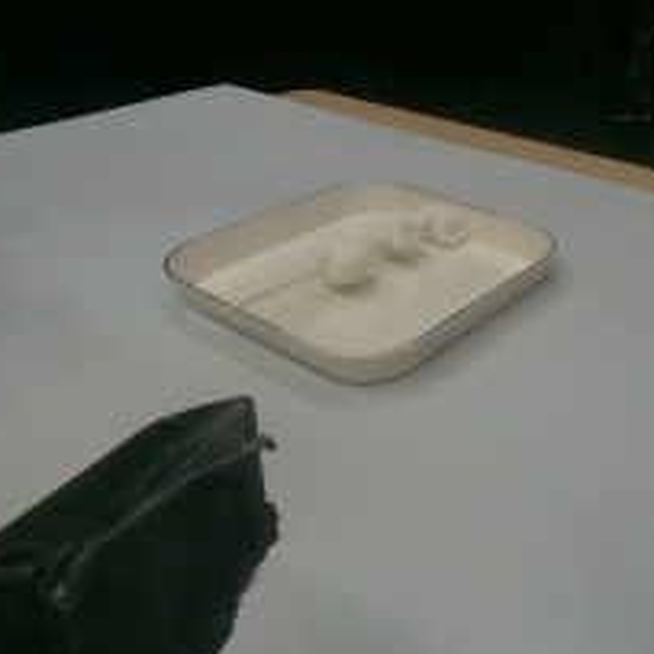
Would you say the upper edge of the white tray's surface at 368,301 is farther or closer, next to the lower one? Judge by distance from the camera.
Farther
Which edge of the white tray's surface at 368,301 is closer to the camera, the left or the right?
The right edge
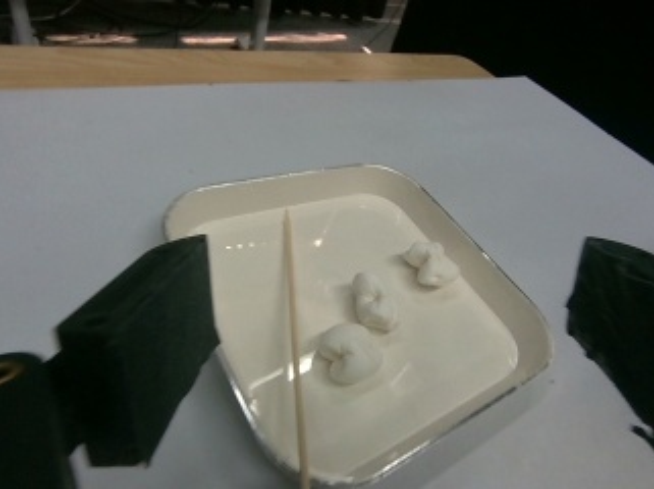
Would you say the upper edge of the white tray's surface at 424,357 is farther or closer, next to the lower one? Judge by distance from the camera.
Farther
